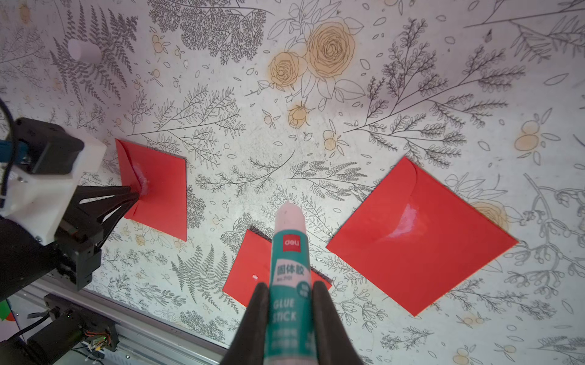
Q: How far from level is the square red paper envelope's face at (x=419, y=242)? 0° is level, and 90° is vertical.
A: 1°.
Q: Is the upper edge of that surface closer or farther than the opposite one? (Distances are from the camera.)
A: Closer.
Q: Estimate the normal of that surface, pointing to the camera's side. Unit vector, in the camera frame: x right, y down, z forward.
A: x=-0.27, y=0.30, z=-0.92
